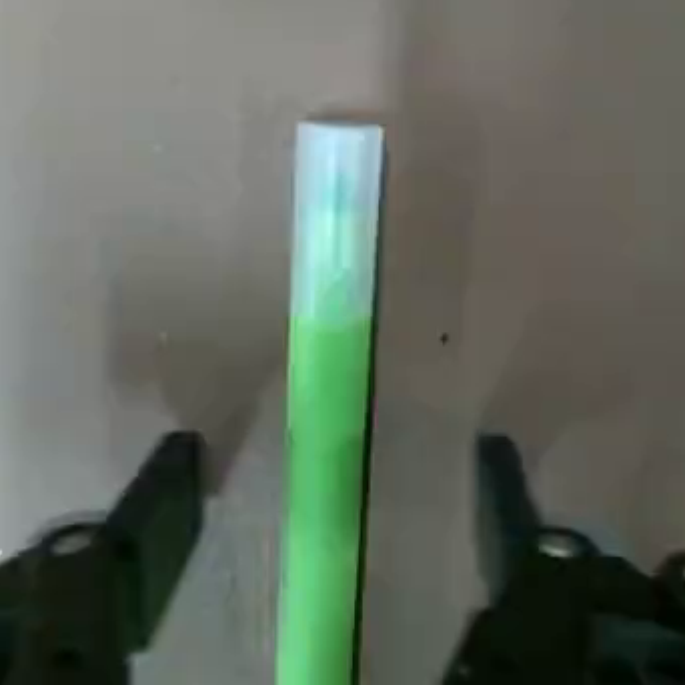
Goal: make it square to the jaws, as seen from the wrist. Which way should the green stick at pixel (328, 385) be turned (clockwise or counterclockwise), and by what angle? turn it counterclockwise by 3 degrees
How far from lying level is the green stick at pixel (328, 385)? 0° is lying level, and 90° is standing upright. 1 degree
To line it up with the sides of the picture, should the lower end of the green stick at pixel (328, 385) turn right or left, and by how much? turn it right by 3 degrees
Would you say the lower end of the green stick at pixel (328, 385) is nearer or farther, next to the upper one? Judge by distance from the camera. farther
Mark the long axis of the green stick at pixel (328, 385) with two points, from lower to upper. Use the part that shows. (315, 684) and (340, 124)
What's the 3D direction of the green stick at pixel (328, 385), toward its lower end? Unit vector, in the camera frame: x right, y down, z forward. (-0.04, 0.95, 0.32)
